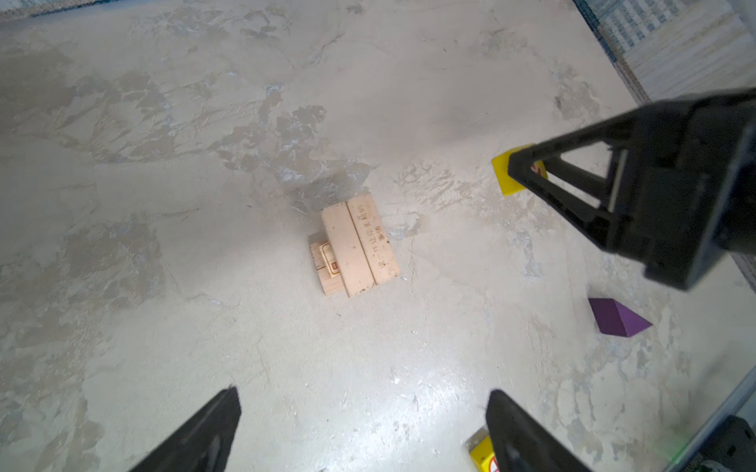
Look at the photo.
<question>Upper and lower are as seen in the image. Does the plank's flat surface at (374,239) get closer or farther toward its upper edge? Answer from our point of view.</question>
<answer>Farther.</answer>
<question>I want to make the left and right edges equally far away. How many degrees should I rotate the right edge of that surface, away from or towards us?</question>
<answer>Turn it 14 degrees towards us.</answer>
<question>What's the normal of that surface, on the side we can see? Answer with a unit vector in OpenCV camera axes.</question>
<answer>[0.25, -0.20, -0.95]</answer>
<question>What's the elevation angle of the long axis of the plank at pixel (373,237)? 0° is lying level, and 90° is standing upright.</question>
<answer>0 degrees.</answer>
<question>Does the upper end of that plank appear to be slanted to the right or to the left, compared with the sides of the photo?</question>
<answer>Left.</answer>
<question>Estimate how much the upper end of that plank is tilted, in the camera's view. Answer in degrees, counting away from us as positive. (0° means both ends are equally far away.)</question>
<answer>6</answer>
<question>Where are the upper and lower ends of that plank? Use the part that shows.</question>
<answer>(357,195) and (388,280)</answer>
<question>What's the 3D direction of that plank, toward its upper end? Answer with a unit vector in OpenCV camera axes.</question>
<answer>[-0.36, -0.93, 0.10]</answer>
